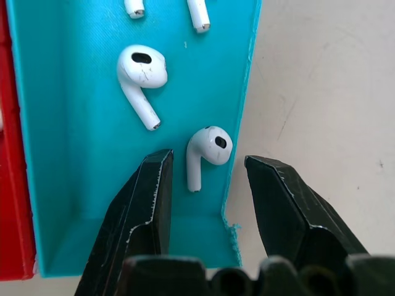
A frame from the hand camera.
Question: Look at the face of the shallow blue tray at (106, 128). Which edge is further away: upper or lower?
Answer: Lower

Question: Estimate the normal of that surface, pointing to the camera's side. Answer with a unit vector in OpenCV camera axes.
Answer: [0.18, 0.27, -0.95]

